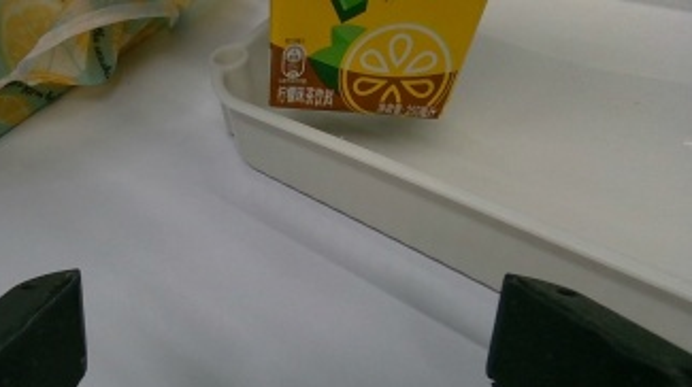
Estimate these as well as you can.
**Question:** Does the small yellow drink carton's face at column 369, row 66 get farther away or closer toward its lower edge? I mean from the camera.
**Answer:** Farther away.

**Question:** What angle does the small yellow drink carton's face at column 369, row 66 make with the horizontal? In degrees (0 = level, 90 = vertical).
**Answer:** 78 deg.

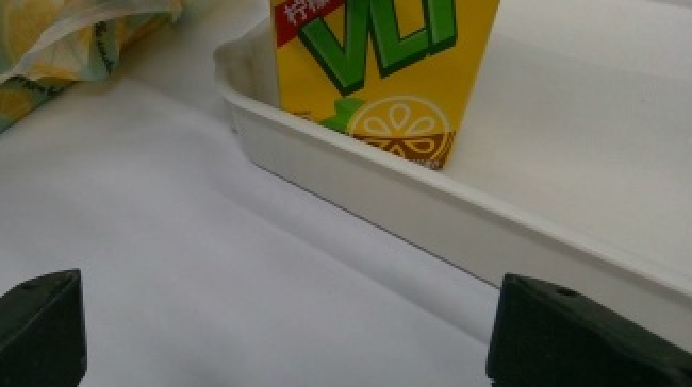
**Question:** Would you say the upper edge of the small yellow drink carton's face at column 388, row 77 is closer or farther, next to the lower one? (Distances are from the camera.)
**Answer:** Closer.

